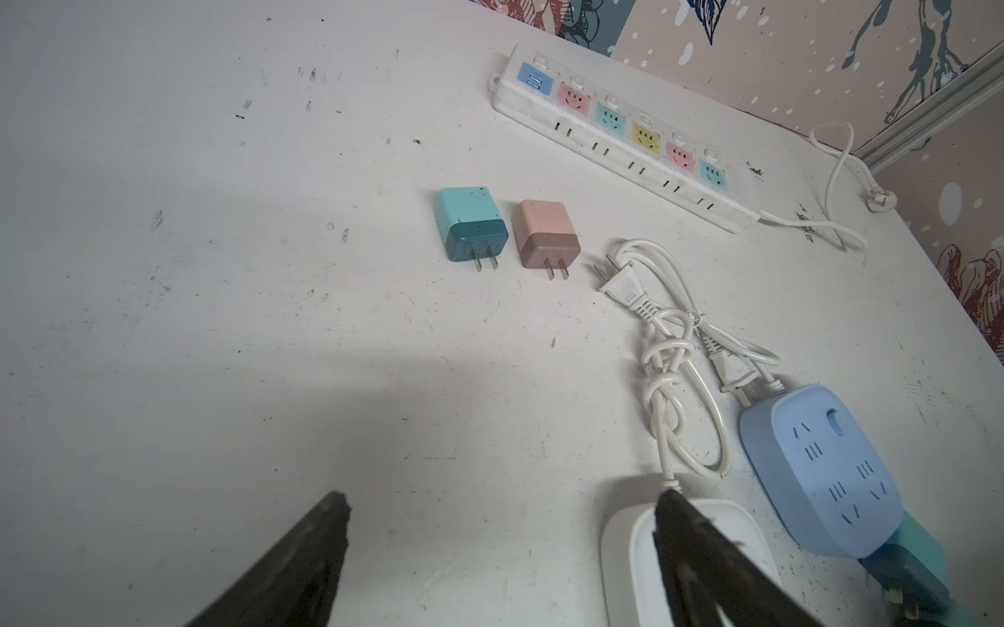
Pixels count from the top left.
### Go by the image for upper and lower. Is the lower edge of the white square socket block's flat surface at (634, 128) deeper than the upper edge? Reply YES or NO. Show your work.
Normal (right, down, forward): (0.32, -0.43, -0.84)
Result: NO

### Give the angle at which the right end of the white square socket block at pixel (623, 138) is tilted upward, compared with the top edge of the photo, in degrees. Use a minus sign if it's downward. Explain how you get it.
Ends: right (762, 213); left (494, 68)
Result: -28

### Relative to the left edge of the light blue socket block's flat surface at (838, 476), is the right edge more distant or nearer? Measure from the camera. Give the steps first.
Normal (right, down, forward): (0.32, -0.45, -0.83)
Result: More distant.

